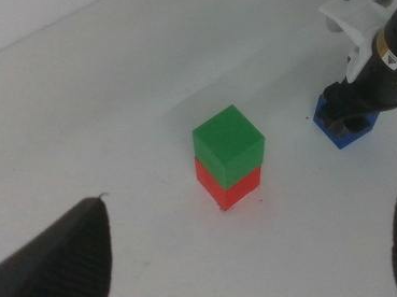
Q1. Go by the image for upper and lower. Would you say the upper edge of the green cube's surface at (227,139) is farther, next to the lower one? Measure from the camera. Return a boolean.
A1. true

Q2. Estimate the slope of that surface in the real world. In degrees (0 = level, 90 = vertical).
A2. 5 degrees

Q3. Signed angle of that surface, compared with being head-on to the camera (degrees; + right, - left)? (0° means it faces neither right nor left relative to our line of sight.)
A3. -3

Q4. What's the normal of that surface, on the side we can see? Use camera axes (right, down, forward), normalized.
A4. [-0.10, -0.45, -0.89]

